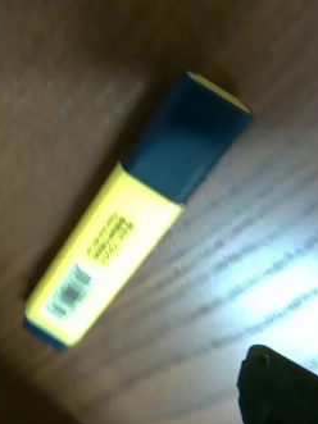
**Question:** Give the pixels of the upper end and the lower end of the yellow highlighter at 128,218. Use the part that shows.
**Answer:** 220,88 and 41,338

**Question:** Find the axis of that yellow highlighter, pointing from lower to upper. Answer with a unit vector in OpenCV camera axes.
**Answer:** x=0.55, y=-0.75, z=-0.37

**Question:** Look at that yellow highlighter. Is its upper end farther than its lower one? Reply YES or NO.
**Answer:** NO

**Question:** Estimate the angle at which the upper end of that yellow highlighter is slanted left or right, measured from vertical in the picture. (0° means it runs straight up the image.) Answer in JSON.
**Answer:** {"direction": "right", "degrees": 36}

